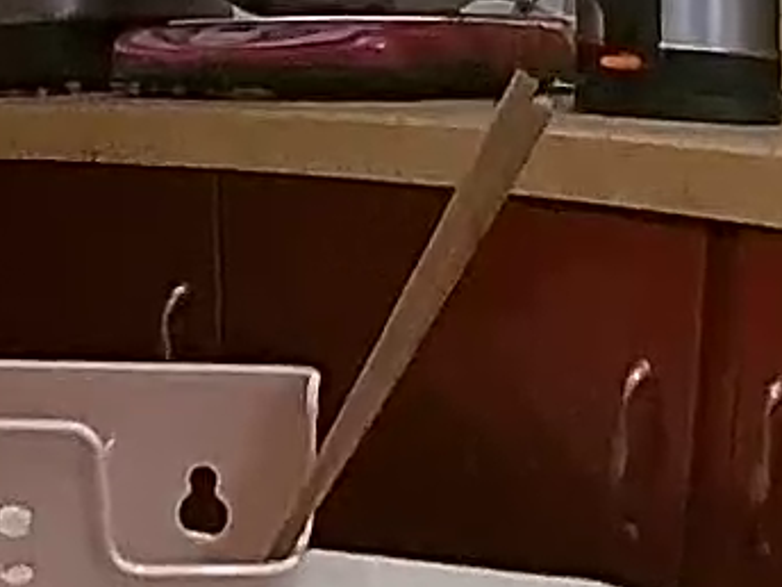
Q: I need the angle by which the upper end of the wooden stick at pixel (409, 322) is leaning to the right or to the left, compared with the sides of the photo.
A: 29 degrees right
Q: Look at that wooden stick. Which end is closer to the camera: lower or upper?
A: Upper
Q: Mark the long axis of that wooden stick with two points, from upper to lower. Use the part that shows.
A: (542, 81) and (272, 562)
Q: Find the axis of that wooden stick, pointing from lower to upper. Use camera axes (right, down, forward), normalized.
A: x=0.46, y=-0.83, z=-0.33
